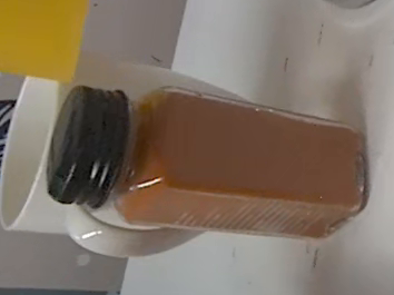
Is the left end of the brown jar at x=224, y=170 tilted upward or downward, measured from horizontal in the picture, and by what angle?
8° up
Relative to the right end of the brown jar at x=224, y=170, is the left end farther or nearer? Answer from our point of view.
nearer
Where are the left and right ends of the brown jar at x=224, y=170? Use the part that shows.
x=50, y=147 and x=367, y=189
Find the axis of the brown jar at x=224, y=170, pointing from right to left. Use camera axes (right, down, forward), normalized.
(-0.95, -0.16, -0.25)
